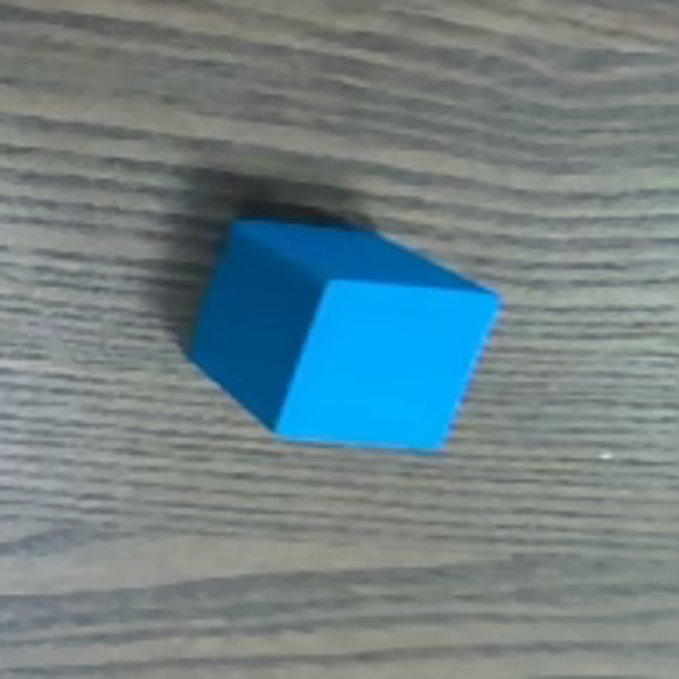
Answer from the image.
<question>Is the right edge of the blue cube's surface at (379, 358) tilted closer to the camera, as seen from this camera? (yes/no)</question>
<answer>No</answer>
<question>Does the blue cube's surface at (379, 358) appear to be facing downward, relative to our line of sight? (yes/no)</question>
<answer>Yes</answer>
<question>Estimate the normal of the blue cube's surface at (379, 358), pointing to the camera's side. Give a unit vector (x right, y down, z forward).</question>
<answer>(0.51, 0.39, -0.76)</answer>
